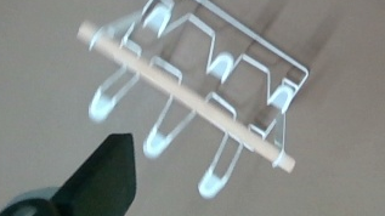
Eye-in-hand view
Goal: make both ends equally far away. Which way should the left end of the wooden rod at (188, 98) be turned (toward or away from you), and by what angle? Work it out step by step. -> Ends: left (80, 27); right (293, 167)
Axis, right to left (right, down, forward): (-0.83, -0.55, -0.02)
Result: 0°.
